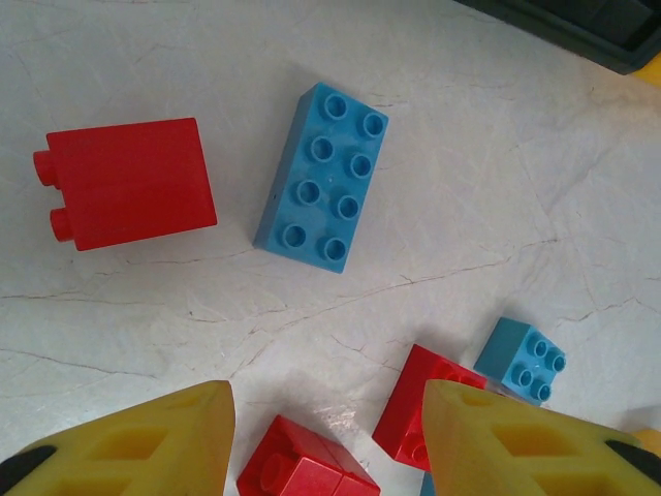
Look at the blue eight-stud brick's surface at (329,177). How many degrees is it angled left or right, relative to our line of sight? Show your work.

Normal (right, down, forward): (0.37, 0.04, -0.93)
Result: Right by 22°.

